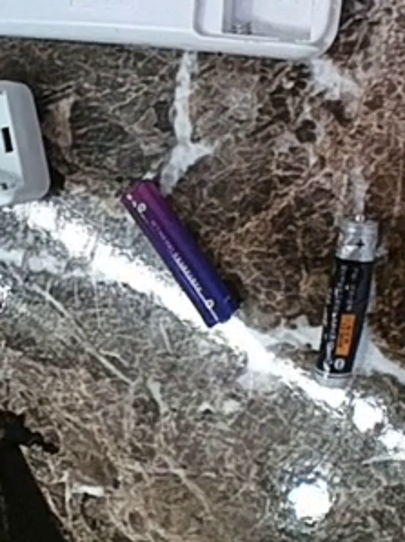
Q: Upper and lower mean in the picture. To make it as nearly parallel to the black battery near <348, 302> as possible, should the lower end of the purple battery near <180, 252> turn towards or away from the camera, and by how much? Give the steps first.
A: Ends: lower <227, 319>; upper <133, 186>
Axis, upper to lower (right, down, forward): x=0.59, y=0.81, z=0.01
Other ends: lower <330, 383>; upper <362, 219>
Other axis, upper to lower: x=-0.13, y=0.96, z=0.23
Result: turn it away from the camera by 14 deg
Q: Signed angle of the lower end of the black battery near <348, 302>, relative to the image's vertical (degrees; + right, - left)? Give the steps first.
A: Ends: lower <330, 383>; upper <362, 219>
Result: -11
